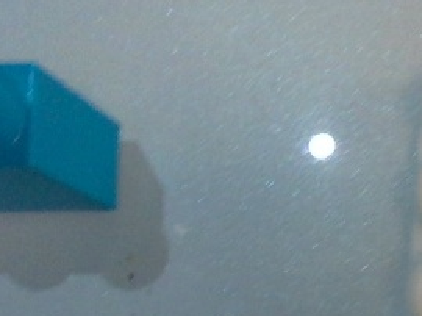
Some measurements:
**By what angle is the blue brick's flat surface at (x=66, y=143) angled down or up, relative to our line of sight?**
up by 5 deg

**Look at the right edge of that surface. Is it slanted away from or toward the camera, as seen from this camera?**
away from the camera

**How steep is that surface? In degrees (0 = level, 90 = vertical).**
89 deg

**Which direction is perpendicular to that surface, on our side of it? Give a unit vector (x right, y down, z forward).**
x=0.90, y=-0.02, z=-0.43

